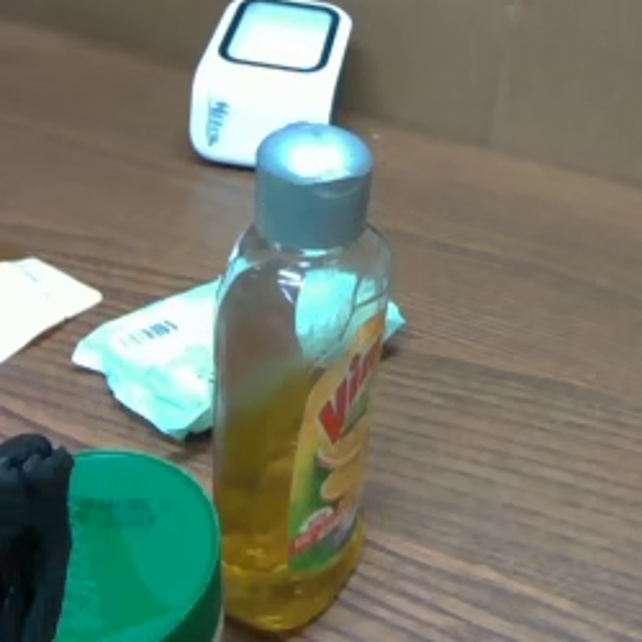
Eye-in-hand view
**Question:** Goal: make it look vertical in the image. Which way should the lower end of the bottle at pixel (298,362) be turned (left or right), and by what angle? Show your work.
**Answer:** Ends: lower (276,630); upper (318,125)
Result: Turn it right by 5°.

